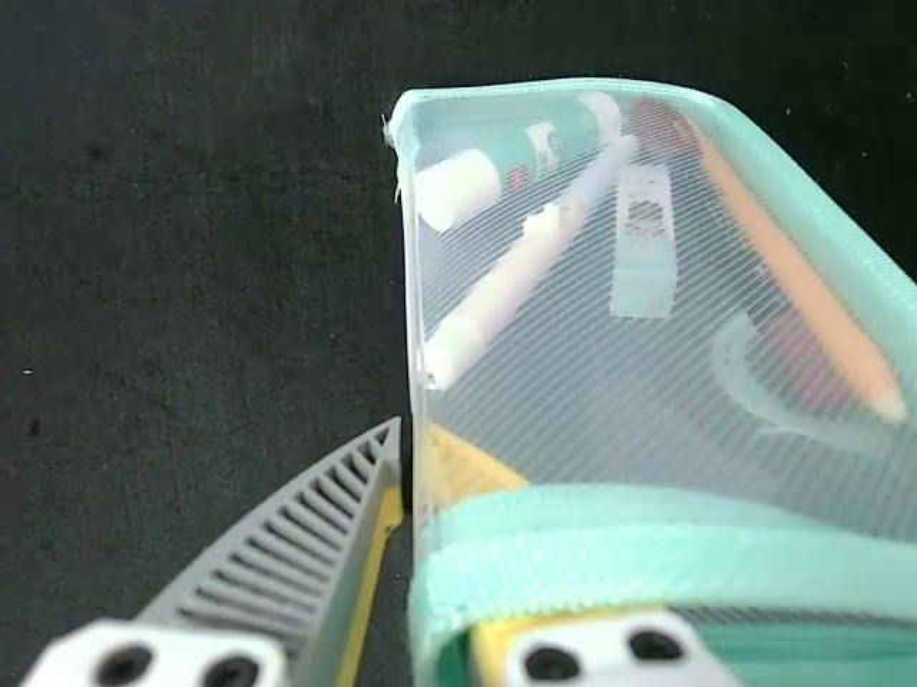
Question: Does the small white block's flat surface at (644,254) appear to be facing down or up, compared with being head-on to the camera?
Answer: up

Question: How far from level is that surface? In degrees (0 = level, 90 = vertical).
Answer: 32°

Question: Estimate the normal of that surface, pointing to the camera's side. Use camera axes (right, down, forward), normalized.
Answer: x=-0.11, y=-0.40, z=-0.91

